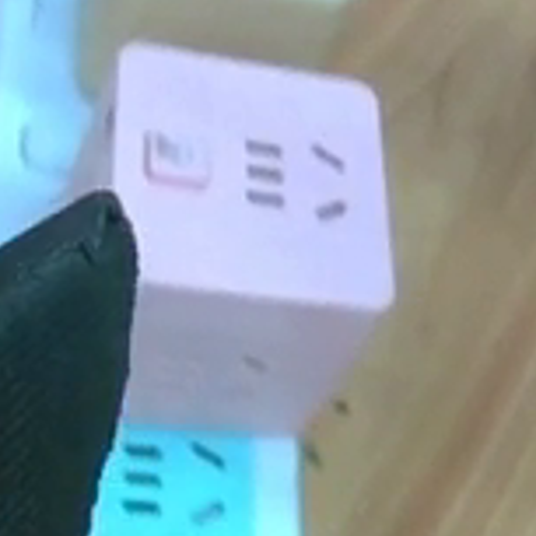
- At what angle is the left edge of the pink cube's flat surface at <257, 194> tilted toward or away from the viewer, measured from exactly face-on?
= Toward by 21°.
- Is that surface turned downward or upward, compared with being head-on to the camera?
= Up.
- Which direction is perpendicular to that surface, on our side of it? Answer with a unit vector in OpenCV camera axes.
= [0.31, -0.50, -0.81]
